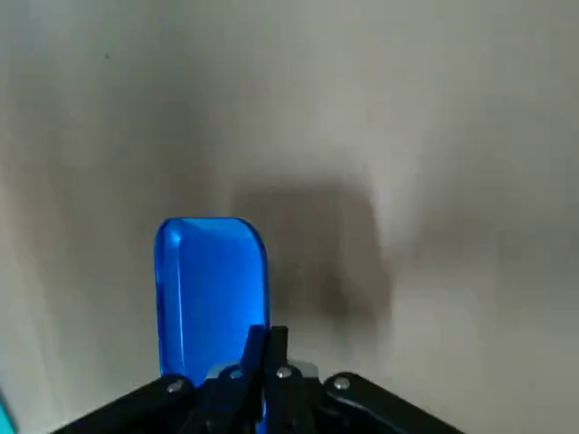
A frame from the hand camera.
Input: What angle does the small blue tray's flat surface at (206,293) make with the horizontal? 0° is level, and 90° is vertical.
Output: 19 degrees.
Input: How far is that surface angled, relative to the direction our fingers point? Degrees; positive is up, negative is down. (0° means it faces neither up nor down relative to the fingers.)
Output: 3
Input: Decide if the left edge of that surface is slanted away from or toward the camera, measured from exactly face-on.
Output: Away.
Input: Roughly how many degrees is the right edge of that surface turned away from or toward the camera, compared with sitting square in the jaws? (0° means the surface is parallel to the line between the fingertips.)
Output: 15 degrees toward.
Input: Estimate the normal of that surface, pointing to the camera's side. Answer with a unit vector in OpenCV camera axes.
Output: [-0.26, 0.06, -0.96]
